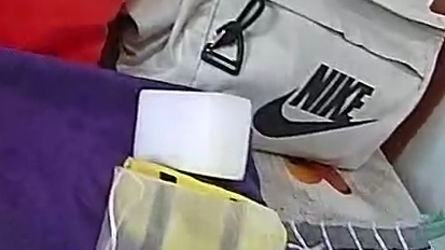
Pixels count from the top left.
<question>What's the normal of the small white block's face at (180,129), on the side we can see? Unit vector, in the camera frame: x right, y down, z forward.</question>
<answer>(-0.61, -0.18, -0.77)</answer>
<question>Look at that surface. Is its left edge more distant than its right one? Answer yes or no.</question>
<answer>yes</answer>
